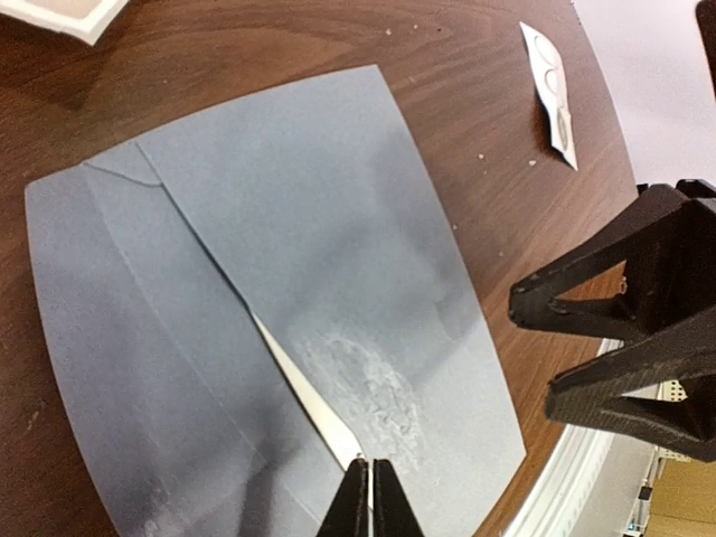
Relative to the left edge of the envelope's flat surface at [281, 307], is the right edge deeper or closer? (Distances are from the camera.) Deeper
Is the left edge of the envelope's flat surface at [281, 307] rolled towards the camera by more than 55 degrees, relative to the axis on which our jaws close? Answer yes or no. No
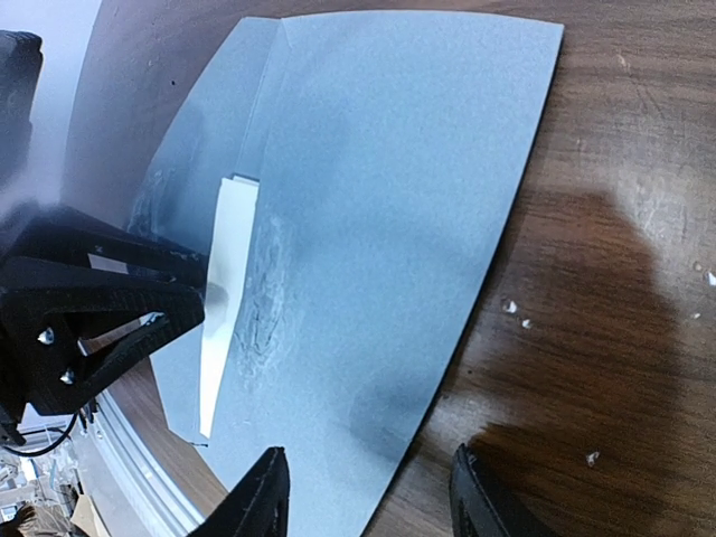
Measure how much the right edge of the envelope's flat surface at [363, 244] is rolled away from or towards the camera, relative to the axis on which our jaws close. Towards by 35 degrees
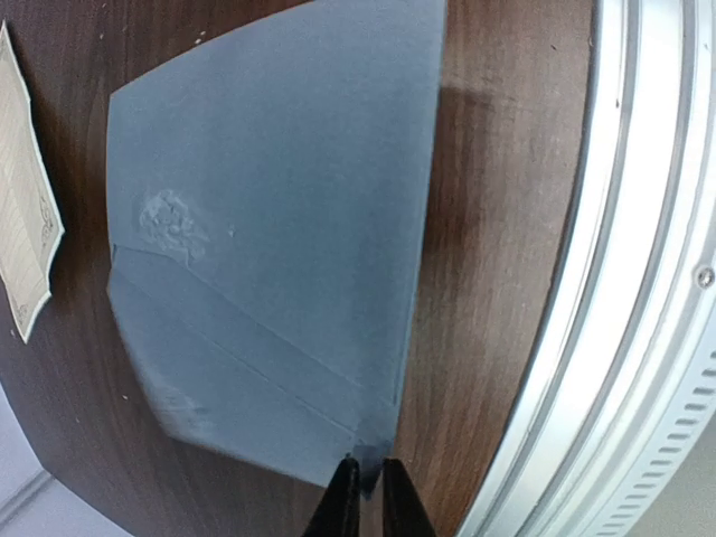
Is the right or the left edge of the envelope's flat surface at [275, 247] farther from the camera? Left
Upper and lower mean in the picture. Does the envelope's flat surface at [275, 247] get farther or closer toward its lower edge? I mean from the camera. Farther
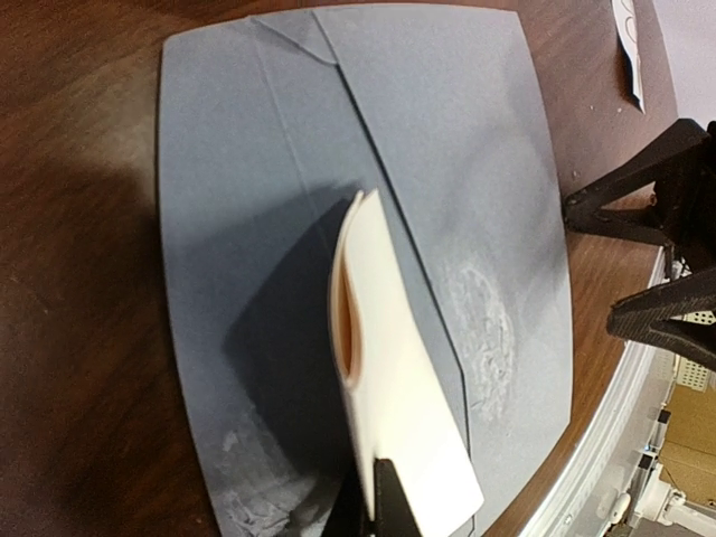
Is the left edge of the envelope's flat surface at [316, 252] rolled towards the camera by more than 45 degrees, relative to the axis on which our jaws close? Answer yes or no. No
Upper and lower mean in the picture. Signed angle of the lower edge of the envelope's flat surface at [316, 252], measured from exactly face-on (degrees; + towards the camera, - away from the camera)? -5
